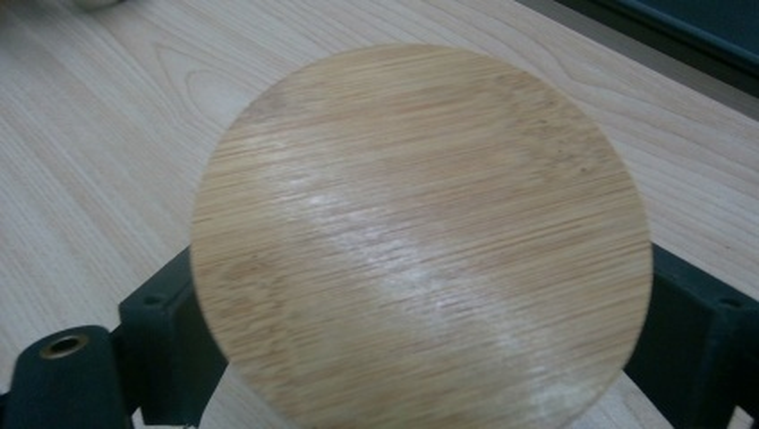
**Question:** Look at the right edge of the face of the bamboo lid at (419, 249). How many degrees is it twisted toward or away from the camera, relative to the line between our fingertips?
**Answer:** 0 degrees

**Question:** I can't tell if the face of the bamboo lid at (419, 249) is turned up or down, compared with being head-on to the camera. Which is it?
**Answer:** up

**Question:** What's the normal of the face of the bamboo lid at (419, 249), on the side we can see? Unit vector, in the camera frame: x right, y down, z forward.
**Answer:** [0.00, -0.43, -0.90]

